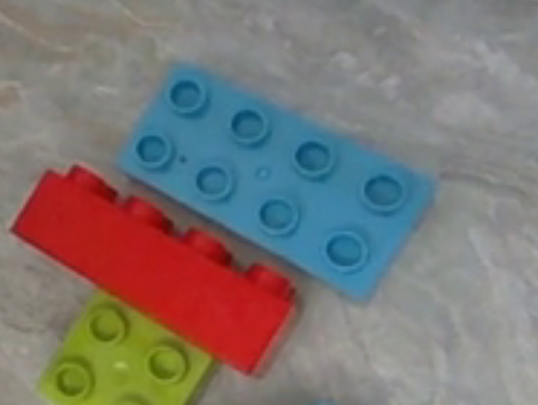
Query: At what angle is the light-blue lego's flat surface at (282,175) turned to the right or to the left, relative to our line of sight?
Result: To the left by 3 degrees
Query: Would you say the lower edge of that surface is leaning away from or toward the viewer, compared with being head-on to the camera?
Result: Toward the viewer
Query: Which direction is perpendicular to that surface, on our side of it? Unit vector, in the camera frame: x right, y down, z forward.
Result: [-0.06, -0.18, -0.98]
